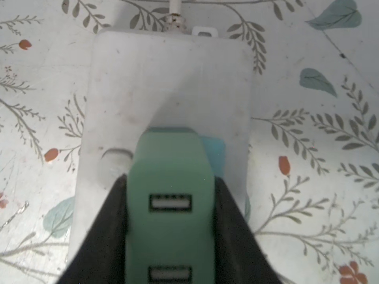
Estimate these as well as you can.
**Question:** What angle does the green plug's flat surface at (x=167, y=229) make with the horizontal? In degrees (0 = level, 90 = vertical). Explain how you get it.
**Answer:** Normal (right, down, forward): (0.10, 0.23, -0.97)
Up: (0.06, 0.23, -0.97)
Result: 3 deg

